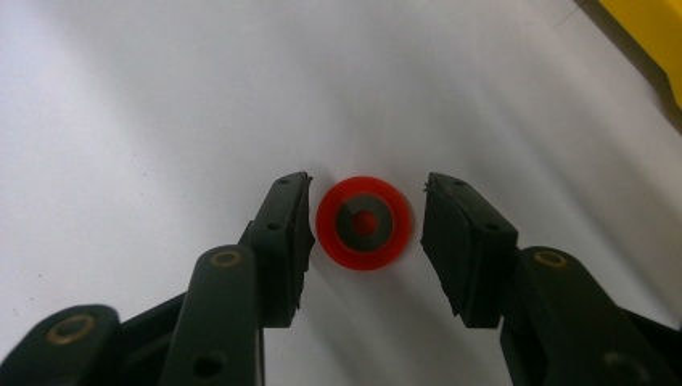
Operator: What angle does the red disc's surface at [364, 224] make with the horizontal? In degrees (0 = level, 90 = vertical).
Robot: 3°
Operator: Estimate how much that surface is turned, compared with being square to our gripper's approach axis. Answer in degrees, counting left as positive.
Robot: 2
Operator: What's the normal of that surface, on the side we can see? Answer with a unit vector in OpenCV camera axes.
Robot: x=-0.02, y=-0.07, z=-1.00
